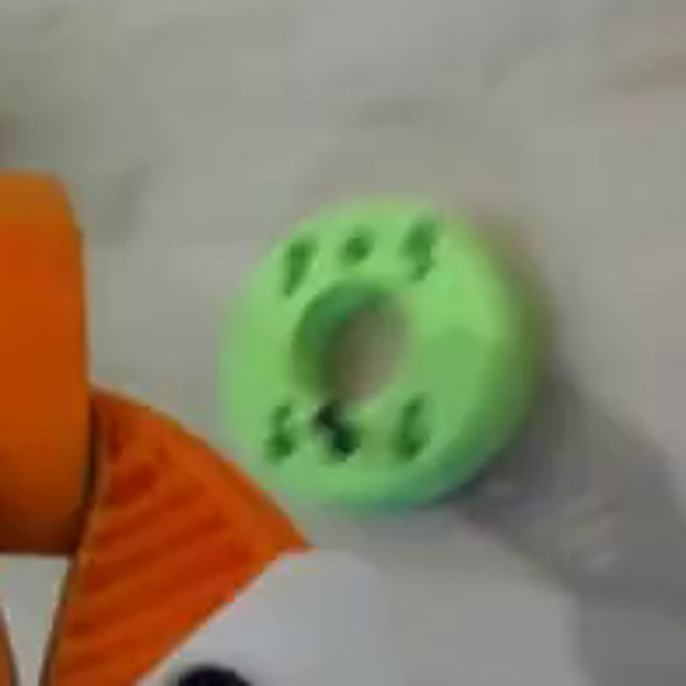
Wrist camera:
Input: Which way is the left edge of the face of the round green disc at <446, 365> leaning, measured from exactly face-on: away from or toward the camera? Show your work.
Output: Normal (right, down, forward): (-0.50, -0.30, -0.81)
Result: away
